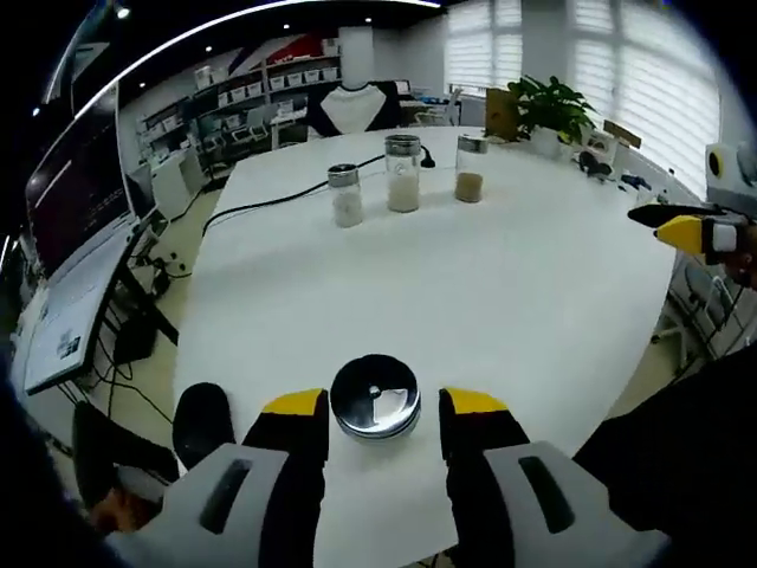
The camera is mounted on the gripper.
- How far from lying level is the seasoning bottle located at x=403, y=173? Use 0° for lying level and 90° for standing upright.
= 87°
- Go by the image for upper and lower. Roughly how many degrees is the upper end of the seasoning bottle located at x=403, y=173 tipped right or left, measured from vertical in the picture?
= Left by 3°
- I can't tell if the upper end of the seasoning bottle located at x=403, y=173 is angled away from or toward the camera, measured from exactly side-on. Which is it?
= Toward
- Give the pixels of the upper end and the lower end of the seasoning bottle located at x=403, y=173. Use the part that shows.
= x=401, y=135 and x=404, y=212
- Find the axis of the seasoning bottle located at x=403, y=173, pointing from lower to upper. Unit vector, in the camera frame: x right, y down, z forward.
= [-0.10, -0.71, -0.70]
